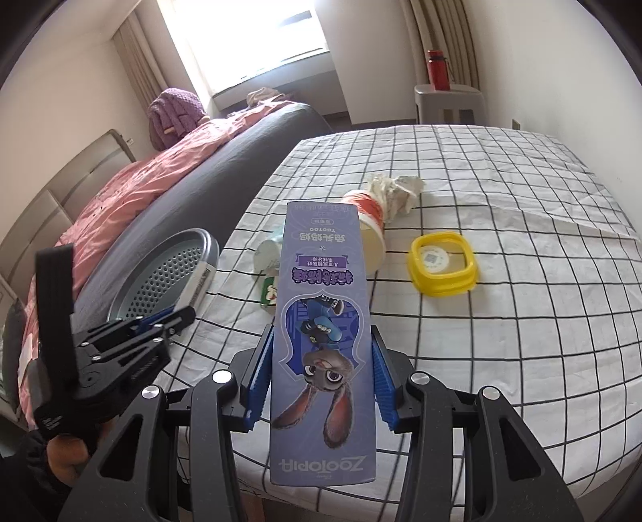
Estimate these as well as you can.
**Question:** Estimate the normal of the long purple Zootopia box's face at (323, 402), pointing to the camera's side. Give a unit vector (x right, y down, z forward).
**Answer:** (0.06, -0.60, -0.80)

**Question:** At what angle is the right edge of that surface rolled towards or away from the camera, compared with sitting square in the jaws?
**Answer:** Away from the camera by 3°.

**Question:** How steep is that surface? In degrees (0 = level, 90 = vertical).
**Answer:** 21°.

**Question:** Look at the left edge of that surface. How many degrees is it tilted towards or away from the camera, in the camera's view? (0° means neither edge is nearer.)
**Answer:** Towards the camera by 4°.

